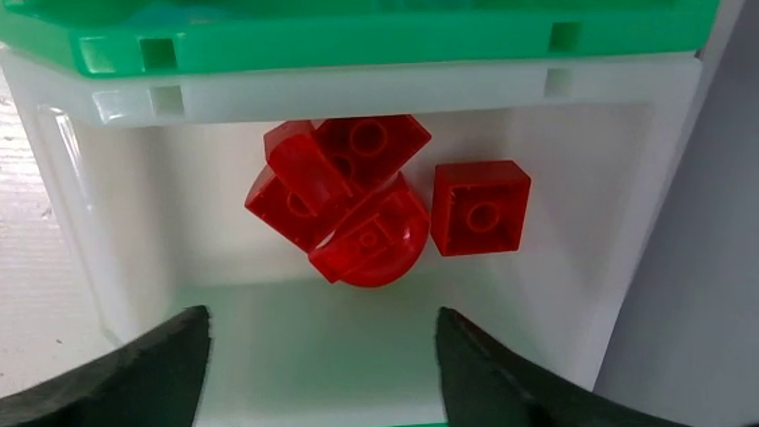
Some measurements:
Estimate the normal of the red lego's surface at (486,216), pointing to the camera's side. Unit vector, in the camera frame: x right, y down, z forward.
(0.10, 0.38, -0.92)
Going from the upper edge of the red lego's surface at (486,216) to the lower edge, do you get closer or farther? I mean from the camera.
farther
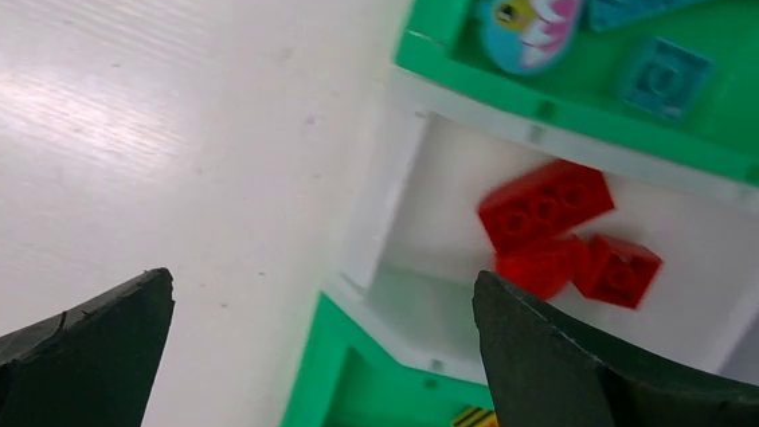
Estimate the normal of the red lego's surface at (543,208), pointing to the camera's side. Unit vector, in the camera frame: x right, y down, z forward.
(0.02, 0.31, -0.95)
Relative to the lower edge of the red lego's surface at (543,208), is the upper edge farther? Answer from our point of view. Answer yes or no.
no
